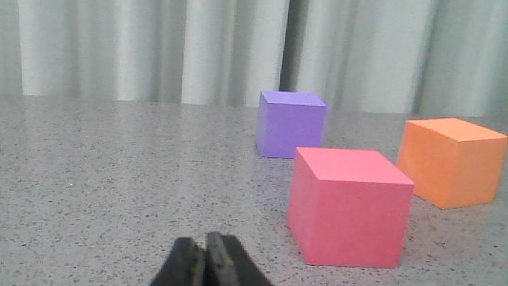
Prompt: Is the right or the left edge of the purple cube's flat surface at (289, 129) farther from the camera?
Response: The right edge

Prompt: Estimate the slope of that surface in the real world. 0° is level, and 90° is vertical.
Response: 90 degrees

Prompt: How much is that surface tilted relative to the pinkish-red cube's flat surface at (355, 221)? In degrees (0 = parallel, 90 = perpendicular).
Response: 1 degree

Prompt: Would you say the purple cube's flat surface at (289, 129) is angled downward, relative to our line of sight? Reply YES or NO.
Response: YES

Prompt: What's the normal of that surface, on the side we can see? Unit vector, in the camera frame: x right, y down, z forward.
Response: [0.13, 0.31, -0.94]

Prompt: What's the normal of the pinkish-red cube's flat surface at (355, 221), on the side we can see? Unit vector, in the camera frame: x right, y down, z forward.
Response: [0.11, 0.31, -0.94]

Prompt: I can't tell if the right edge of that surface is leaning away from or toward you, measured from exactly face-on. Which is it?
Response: Away from me

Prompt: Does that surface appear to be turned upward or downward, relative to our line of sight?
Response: Downward

